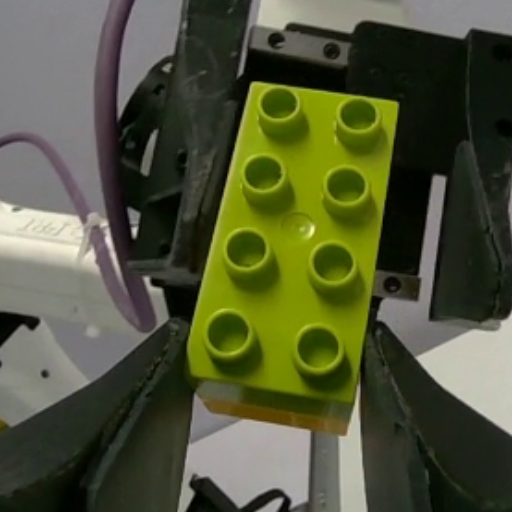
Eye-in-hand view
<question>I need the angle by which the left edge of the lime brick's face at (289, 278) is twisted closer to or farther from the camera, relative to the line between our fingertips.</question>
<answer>closer by 4°</answer>
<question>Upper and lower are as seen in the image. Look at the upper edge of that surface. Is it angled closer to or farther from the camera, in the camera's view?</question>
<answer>farther</answer>
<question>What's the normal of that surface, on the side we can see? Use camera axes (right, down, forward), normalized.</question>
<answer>[0.01, -0.39, -0.92]</answer>
